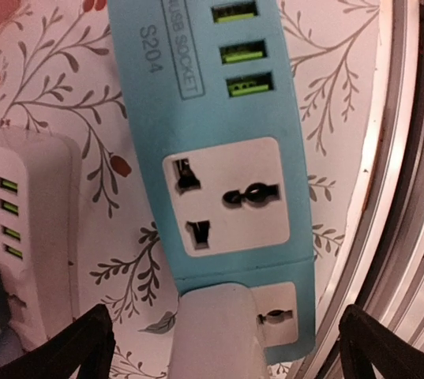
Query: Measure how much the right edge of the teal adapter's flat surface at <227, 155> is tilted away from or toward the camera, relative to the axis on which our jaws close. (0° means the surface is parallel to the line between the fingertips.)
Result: Toward the camera by 2°
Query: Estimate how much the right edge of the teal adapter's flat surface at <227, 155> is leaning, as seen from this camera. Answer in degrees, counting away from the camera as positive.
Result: -2
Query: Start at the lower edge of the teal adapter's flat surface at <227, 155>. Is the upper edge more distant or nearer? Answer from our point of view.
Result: Nearer
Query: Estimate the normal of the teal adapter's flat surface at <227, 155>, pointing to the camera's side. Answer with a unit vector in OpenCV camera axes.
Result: [-0.08, 0.30, -0.95]
